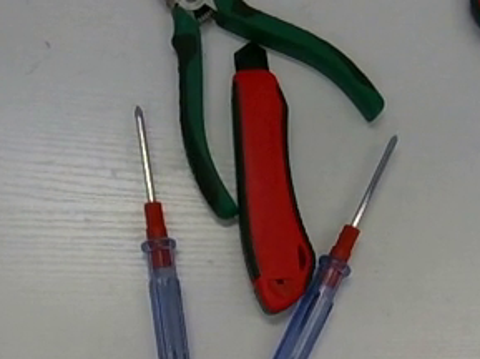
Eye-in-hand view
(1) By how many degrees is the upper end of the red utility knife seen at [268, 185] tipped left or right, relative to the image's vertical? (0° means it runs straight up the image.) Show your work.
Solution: Ends: upper [248, 44]; lower [285, 311]
Result: 8 deg left
